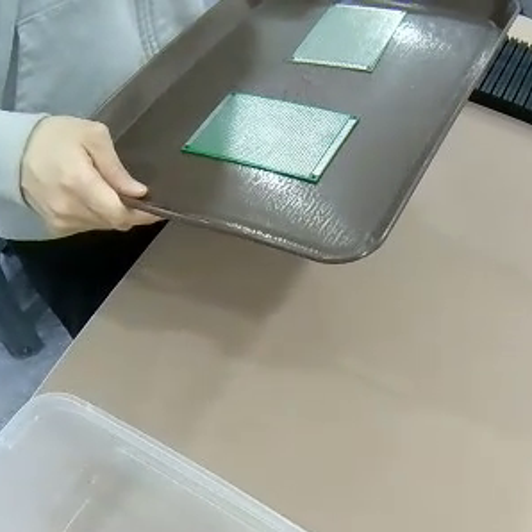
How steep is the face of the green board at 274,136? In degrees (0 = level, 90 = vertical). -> 10 deg
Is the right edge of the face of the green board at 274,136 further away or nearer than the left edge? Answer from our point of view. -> Nearer
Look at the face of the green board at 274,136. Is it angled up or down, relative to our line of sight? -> Up
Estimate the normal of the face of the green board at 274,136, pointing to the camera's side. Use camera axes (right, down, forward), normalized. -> (-0.21, -0.63, -0.75)
